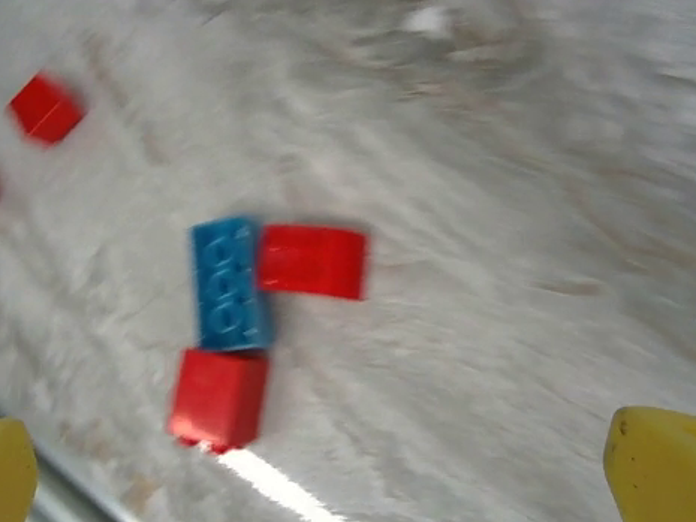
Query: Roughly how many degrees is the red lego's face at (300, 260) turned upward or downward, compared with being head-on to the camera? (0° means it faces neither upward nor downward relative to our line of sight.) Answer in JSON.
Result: {"direction": "up", "degrees": 9}
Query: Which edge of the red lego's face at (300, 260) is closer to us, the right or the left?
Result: the right edge
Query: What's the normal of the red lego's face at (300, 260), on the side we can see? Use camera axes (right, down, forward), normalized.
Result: x=-0.28, y=-0.14, z=-0.95
